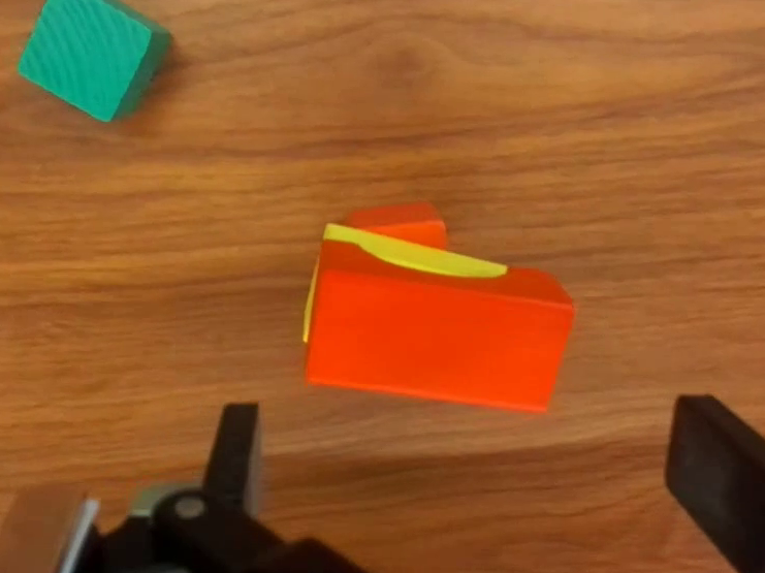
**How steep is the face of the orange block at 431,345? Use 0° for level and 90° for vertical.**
2°

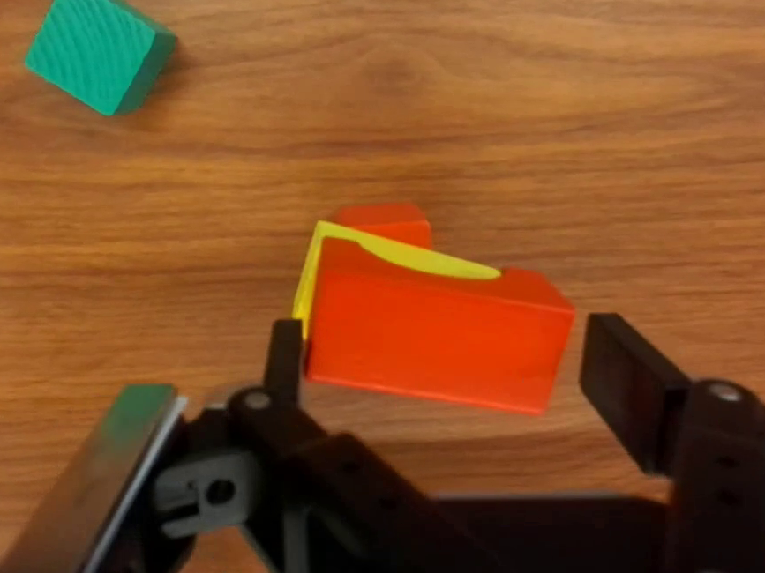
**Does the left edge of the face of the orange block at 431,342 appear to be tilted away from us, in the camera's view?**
No

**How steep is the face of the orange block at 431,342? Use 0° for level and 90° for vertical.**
5°

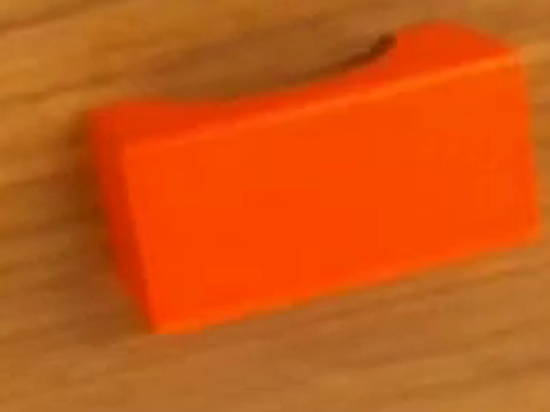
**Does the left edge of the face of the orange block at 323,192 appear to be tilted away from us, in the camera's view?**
No

